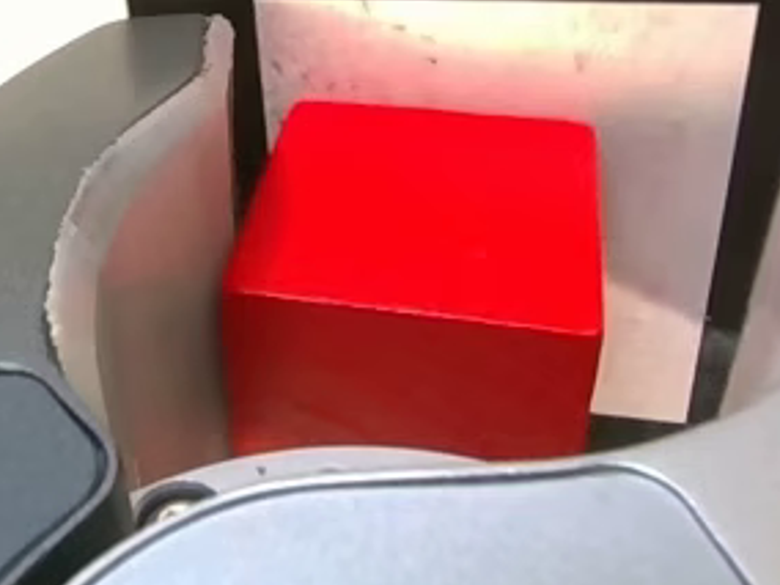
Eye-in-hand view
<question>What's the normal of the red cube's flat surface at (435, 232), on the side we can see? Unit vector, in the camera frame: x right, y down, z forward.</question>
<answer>x=0.01, y=-0.73, z=-0.69</answer>
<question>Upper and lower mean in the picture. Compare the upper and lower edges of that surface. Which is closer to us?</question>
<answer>The lower edge</answer>
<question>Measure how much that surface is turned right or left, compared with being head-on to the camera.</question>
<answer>3° right</answer>
